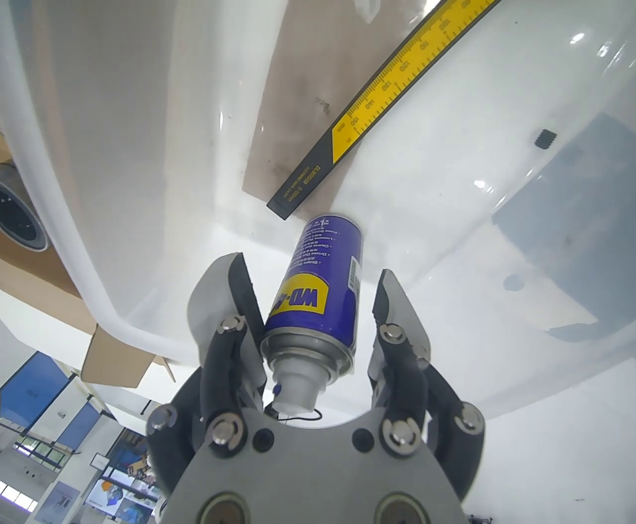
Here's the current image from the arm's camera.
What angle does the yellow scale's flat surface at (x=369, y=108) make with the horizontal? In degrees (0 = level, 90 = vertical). 5 degrees.
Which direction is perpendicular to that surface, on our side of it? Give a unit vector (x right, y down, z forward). (-0.24, 0.57, -0.78)
